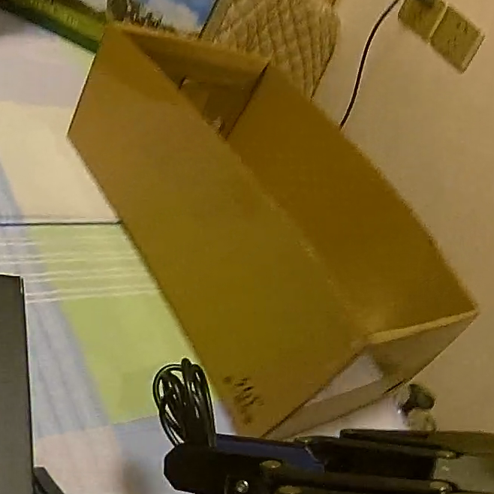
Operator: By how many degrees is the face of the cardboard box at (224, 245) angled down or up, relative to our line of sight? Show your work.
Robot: Normal (right, down, forward): [-0.69, 0.05, -0.73]
Result: Down by 4 degrees.
